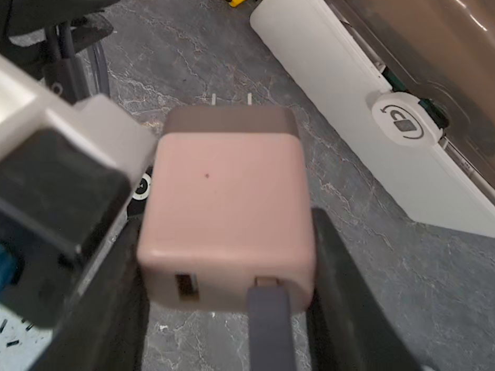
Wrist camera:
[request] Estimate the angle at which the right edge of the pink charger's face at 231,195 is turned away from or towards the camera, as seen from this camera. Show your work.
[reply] Normal (right, down, forward): x=-0.02, y=-0.51, z=-0.86
Result: Towards the camera by 4°
